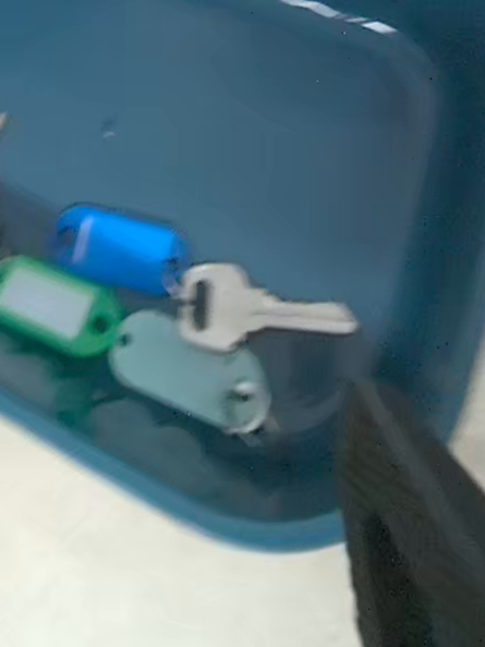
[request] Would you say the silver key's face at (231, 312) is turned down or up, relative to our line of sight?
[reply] up
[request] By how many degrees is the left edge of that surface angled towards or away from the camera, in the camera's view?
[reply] towards by 1 degree
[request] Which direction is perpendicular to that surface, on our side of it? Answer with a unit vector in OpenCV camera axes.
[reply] [0.03, -0.18, -0.98]
